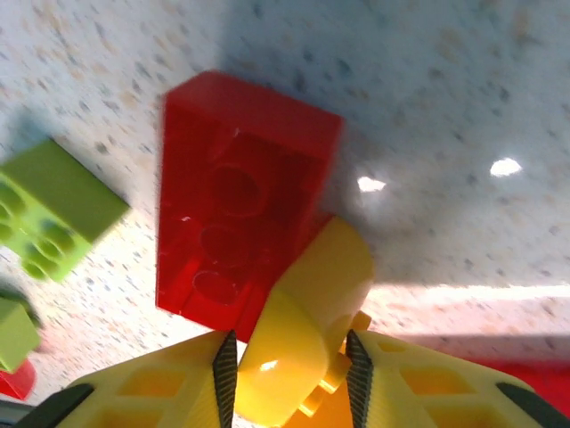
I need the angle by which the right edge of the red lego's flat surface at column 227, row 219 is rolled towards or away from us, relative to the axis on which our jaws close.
towards by 13 deg
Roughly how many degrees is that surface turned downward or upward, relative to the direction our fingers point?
down by 9 deg
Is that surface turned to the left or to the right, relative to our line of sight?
left
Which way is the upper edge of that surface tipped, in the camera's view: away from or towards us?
towards
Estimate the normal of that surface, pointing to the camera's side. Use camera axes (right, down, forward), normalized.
[-0.23, 0.56, -0.79]
